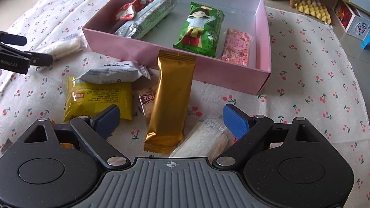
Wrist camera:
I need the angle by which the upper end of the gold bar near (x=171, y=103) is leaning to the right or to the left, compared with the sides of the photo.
12 deg to the right
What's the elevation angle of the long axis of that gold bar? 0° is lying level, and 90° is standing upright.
24 deg
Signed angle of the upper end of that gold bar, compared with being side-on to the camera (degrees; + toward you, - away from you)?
-4
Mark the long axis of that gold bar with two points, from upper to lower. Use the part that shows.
(x=181, y=53) and (x=160, y=154)
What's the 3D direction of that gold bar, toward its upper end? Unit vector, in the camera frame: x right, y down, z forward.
[0.19, -0.98, 0.08]
